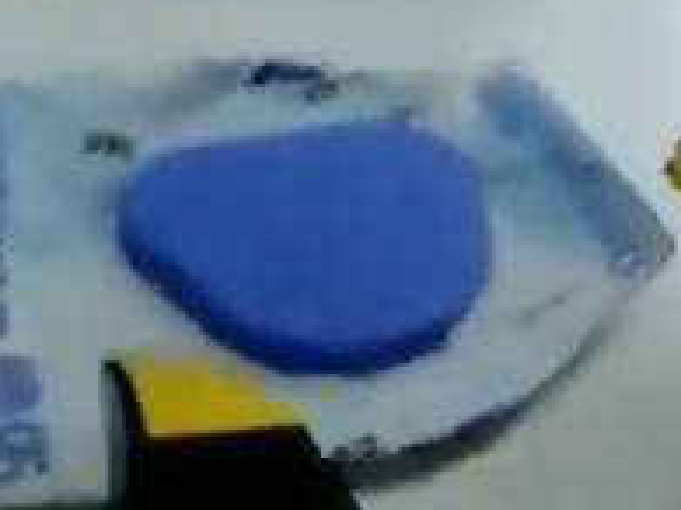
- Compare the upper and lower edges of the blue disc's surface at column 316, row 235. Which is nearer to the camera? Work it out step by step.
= Normal (right, down, forward): (0.40, -0.60, -0.69)
Result: The lower edge.
